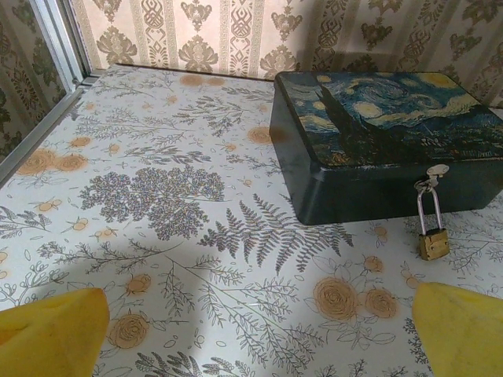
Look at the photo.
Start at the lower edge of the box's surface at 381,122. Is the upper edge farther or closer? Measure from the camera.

Farther

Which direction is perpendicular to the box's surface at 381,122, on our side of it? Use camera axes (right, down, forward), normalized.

(0.07, -0.68, -0.73)

